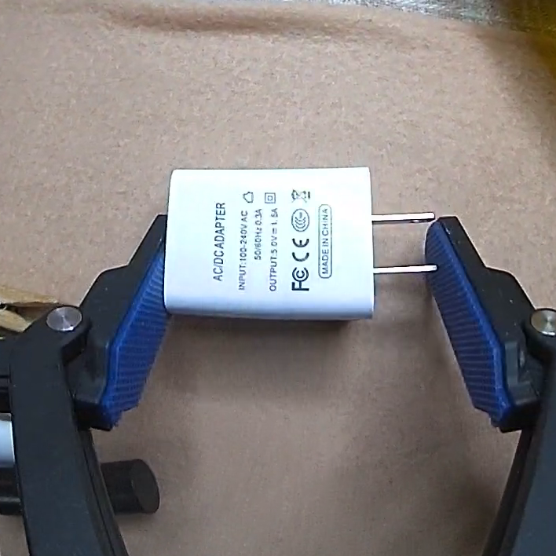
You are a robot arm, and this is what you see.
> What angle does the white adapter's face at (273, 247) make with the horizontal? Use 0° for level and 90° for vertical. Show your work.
Normal (right, down, forward): x=-0.09, y=-0.11, z=-0.99
Up: x=-0.05, y=-0.08, z=-1.00
Result: 3 degrees.
